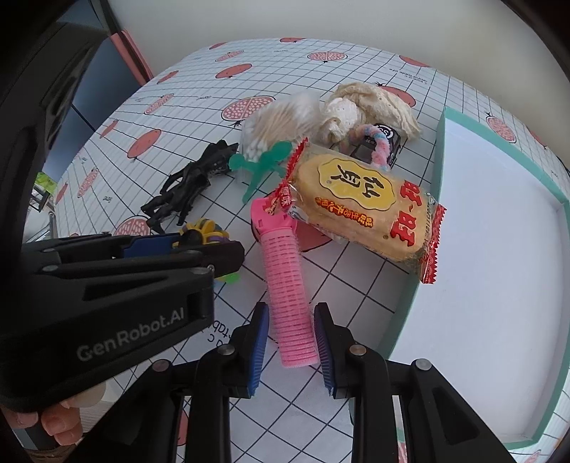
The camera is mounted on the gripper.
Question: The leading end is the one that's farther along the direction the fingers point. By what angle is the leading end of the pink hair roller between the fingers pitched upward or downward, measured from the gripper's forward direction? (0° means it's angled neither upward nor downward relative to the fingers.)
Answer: upward by 61°

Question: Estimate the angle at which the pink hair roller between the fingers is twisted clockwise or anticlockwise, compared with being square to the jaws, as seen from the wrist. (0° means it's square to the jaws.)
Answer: anticlockwise by 12°

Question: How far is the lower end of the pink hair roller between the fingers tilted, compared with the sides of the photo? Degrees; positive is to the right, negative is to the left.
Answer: 11

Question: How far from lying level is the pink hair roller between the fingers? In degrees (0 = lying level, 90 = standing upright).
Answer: 8°

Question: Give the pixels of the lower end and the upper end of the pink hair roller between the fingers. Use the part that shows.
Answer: (302,367) and (270,196)

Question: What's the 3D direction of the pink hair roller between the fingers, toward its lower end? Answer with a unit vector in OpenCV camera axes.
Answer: [0.18, 0.93, -0.33]

